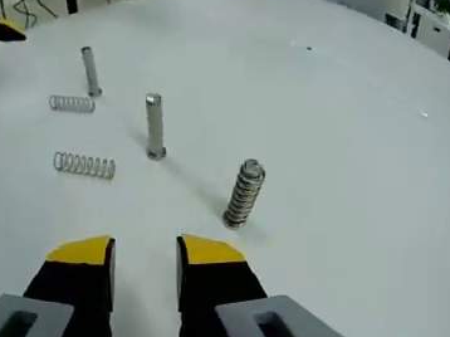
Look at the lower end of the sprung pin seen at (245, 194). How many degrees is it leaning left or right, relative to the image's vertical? 22 deg left
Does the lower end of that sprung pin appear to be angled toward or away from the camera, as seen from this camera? away from the camera
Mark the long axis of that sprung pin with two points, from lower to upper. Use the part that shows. (230, 227) and (257, 160)
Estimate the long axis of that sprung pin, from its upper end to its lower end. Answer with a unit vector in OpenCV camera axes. [-0.18, 0.68, 0.71]
